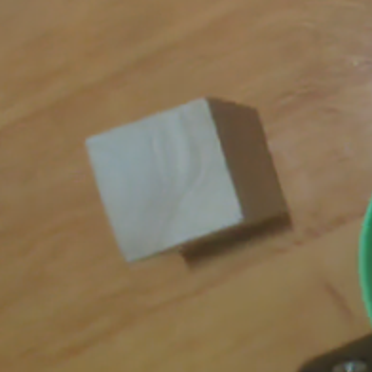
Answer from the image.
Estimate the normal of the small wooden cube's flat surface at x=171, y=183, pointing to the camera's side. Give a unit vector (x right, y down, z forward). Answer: x=-0.40, y=0.05, z=-0.92
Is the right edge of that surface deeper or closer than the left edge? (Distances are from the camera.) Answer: Closer.
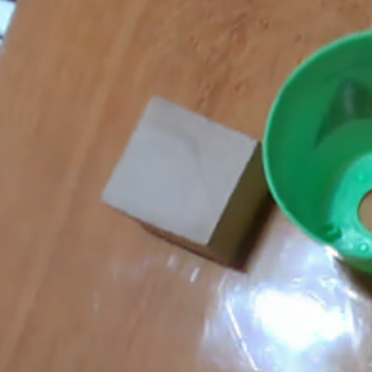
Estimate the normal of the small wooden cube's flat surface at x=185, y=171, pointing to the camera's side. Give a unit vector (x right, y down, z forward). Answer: x=-0.24, y=-0.23, z=-0.94
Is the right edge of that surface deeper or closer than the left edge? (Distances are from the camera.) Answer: Closer.
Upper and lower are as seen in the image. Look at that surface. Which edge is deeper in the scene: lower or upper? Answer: Upper.
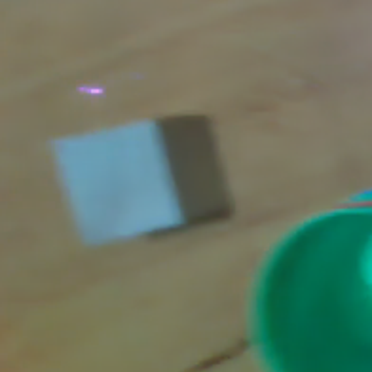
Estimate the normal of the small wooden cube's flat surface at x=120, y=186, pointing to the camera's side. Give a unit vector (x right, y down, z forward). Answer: x=-0.45, y=0.17, z=-0.88
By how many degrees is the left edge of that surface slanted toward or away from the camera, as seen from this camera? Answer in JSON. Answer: {"direction": "away", "degrees": 30}
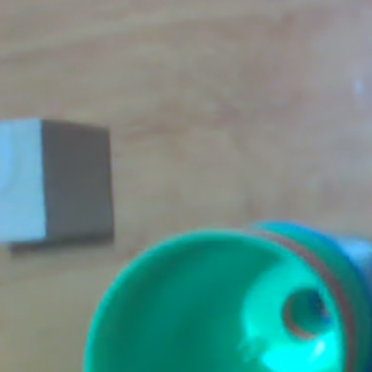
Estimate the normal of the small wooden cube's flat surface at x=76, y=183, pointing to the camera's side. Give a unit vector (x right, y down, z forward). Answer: x=0.91, y=-0.07, z=-0.41
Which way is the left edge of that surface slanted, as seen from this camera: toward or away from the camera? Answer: Toward.
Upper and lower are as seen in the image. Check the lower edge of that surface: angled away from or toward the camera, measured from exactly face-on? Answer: Toward.
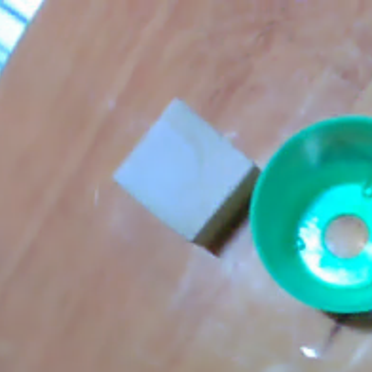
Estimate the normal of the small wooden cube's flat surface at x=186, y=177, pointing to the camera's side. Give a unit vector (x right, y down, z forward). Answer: x=-0.19, y=-0.11, z=-0.98
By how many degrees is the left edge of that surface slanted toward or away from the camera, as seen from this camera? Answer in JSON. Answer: {"direction": "away", "degrees": 11}
